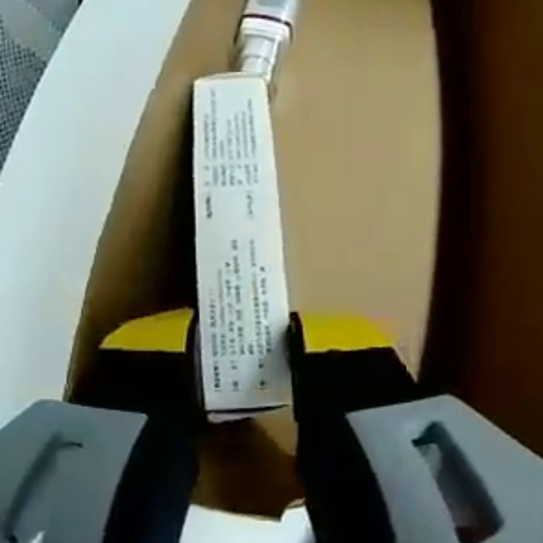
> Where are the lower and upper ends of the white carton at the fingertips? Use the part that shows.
250,417 and 226,74
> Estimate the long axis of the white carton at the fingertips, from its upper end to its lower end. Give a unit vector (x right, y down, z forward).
(0.10, 0.97, -0.20)
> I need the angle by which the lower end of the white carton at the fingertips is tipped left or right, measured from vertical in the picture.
4 deg right
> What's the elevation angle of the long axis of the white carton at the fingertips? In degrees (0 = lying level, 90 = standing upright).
5 deg
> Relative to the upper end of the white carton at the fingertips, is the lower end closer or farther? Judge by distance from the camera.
closer
